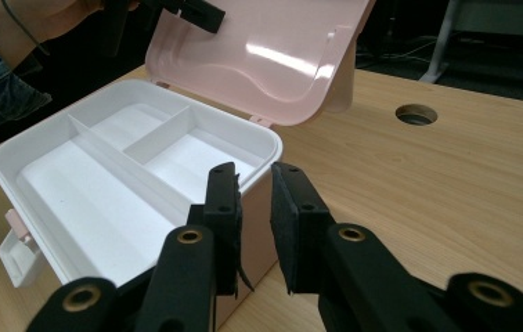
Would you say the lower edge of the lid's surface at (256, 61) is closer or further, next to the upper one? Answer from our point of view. Closer
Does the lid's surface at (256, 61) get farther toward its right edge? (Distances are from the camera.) Nope
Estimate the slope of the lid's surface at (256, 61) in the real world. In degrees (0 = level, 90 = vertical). 43 degrees
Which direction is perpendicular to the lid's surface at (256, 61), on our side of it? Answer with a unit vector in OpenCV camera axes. x=-0.43, y=-0.09, z=-0.90
